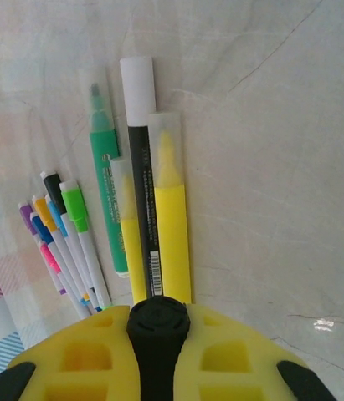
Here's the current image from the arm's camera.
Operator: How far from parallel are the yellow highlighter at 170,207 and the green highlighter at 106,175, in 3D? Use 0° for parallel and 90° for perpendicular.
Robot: 4 deg
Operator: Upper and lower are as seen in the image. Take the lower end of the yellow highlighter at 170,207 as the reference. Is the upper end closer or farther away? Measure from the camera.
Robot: closer
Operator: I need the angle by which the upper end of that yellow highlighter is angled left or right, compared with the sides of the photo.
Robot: 5 deg left
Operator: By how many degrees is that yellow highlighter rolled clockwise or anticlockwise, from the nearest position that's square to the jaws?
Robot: 5 deg anticlockwise
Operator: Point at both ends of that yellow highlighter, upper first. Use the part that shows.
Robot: 162,113 and 178,303
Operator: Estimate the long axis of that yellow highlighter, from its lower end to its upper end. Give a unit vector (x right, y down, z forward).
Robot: x=-0.07, y=-0.95, z=-0.32
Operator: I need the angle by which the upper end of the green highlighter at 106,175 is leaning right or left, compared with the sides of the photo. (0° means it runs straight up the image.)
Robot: 7 deg left
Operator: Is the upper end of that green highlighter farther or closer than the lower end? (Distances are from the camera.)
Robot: closer
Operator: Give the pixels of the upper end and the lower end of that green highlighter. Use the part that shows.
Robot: 93,67 and 119,278
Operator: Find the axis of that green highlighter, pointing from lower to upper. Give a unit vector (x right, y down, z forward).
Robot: x=-0.07, y=-0.96, z=-0.26
